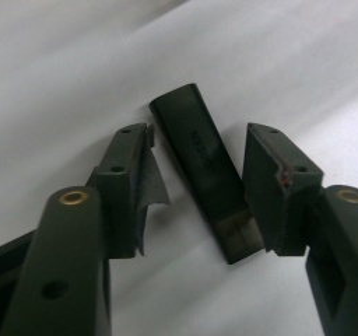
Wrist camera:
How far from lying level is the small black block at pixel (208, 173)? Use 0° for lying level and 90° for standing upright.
4 degrees
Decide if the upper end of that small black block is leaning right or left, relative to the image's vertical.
Left
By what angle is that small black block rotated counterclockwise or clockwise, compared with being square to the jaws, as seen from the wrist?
Counterclockwise by 26 degrees
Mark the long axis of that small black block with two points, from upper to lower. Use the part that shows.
(170, 91) and (247, 257)
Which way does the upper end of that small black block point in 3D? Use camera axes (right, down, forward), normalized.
[-0.42, -0.91, 0.03]
